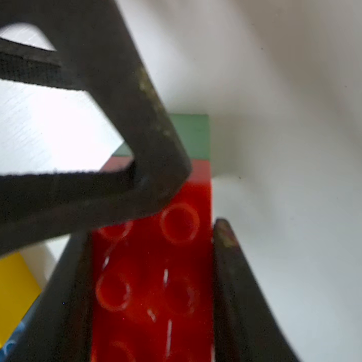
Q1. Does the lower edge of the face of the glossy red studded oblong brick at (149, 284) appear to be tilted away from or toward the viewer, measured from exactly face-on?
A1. Away from the viewer.

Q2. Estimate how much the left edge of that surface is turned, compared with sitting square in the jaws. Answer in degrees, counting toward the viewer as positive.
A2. -4

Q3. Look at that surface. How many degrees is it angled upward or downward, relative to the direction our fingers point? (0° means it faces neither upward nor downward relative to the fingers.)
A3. 40° upward.

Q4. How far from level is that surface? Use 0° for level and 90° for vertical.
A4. 14°.

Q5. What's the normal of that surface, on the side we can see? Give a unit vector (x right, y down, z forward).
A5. [0.01, 0.09, -1.00]

